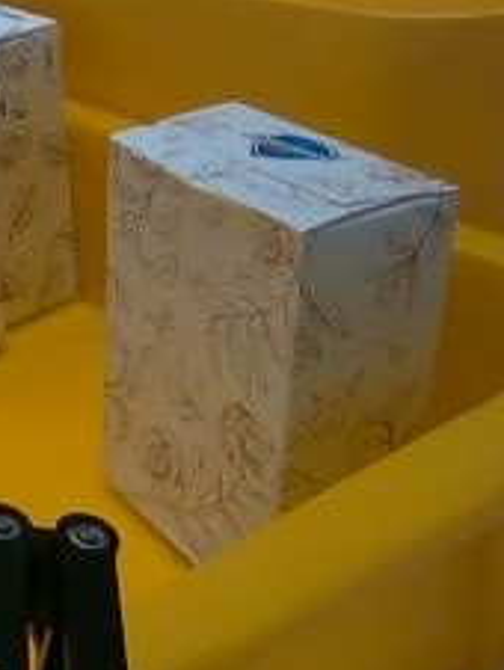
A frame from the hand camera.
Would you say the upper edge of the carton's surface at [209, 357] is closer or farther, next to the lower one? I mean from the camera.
Closer.

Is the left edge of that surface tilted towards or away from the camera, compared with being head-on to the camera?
Away from the camera.

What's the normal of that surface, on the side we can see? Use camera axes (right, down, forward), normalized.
[-0.77, 0.29, -0.56]

